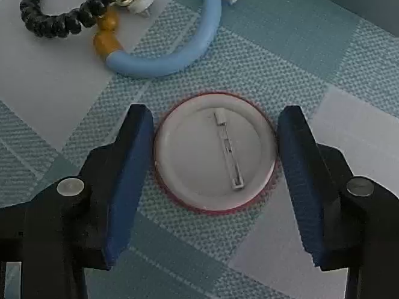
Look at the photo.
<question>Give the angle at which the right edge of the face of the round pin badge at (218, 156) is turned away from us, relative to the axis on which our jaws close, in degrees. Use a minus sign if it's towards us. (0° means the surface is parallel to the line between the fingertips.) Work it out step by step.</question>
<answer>Normal (right, down, forward): (-0.01, -0.11, -0.99)
Line between the fingertips: (1.00, 0.01, -0.04)
Result: 2</answer>
